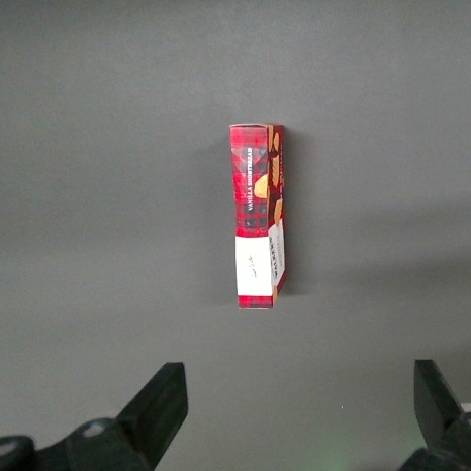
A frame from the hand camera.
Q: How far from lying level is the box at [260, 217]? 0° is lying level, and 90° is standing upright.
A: 3 degrees
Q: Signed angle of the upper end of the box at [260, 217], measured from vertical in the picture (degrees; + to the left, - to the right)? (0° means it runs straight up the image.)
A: 1
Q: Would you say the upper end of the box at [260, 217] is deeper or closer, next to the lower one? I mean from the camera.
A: closer
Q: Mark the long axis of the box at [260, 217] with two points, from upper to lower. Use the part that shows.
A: [258, 124] and [261, 308]
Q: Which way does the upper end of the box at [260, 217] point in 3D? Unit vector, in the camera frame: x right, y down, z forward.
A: [-0.03, -0.98, -0.20]
